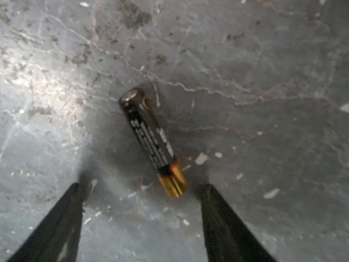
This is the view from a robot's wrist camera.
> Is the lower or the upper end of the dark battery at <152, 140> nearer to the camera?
upper
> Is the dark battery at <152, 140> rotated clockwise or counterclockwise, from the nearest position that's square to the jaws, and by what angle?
counterclockwise by 27°
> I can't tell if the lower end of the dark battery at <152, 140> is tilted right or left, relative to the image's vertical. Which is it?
right
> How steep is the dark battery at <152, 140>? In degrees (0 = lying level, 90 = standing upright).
2°
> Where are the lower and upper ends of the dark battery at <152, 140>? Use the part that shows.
<181, 195> and <128, 91>
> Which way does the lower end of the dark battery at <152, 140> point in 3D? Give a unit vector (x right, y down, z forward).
[0.40, 0.78, 0.48]
